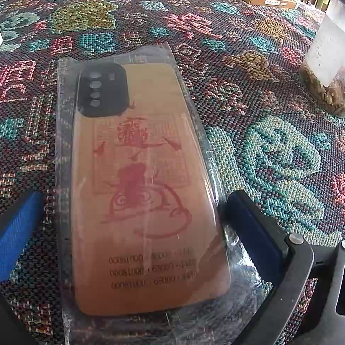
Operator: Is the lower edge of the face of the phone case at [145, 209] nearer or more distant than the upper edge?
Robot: nearer
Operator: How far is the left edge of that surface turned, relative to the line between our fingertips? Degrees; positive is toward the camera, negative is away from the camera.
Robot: -2
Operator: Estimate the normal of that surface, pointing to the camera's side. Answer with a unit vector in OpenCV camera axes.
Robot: [0.14, -0.44, -0.89]
